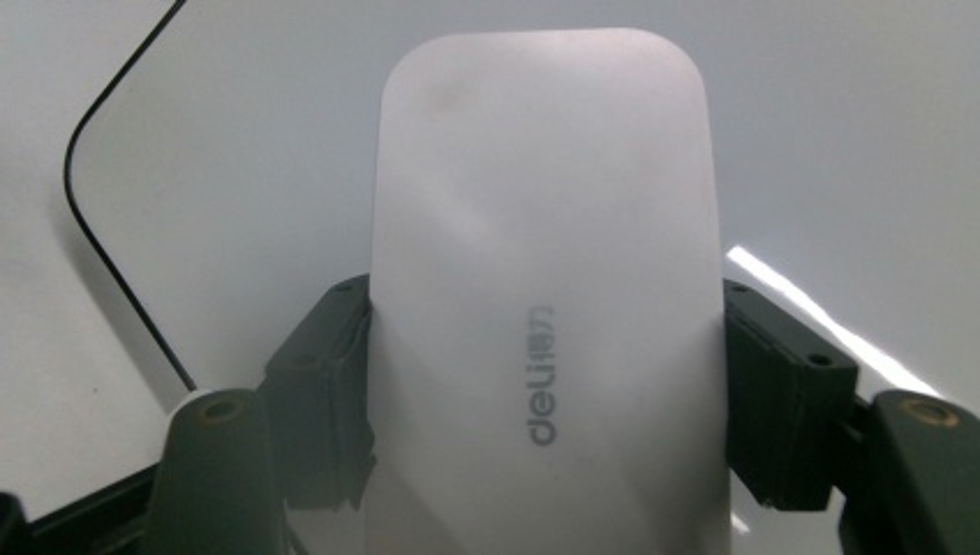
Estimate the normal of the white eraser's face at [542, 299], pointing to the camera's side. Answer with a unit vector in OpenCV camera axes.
(-0.07, -0.18, -0.98)

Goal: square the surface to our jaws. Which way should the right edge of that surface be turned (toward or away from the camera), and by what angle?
turn it away from the camera by 4°

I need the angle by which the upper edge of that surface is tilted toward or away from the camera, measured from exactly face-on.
away from the camera by 8°

